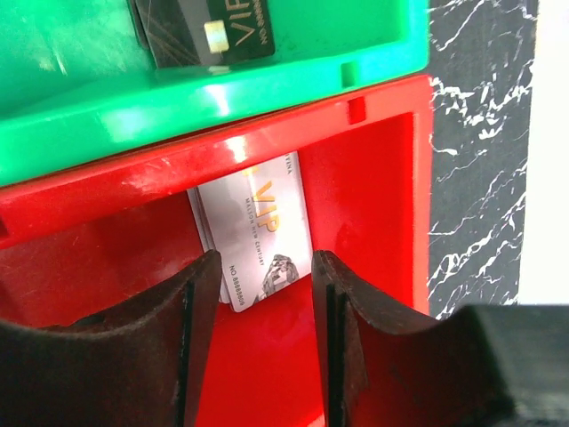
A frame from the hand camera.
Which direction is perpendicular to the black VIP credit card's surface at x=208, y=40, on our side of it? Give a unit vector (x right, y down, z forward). x=0.52, y=0.30, z=-0.80
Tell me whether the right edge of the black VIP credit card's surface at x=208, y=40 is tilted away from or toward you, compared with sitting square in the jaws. Away from me.
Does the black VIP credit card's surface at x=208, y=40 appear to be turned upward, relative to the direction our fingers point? Yes.
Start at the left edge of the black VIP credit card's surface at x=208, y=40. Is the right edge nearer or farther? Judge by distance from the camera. Farther.
